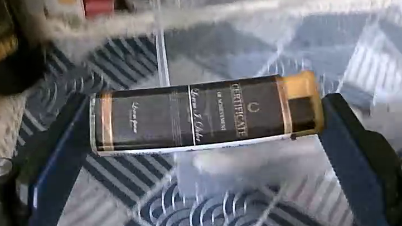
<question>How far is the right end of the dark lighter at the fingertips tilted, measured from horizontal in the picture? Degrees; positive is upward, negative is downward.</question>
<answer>7</answer>
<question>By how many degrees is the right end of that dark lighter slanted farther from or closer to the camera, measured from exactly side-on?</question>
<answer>Farther by 3°</answer>
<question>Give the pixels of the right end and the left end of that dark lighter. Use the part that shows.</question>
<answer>(321,97) and (87,127)</answer>
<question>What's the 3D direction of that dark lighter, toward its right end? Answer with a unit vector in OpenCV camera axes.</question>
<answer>x=0.99, y=-0.13, z=0.03</answer>
